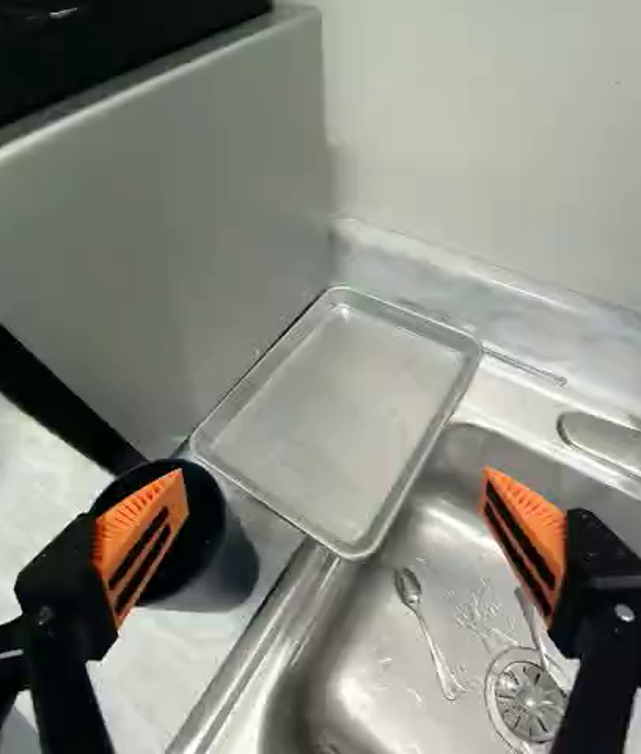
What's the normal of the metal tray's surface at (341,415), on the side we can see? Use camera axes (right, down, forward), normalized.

x=-0.07, y=-0.61, z=-0.79

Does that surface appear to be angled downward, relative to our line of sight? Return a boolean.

false

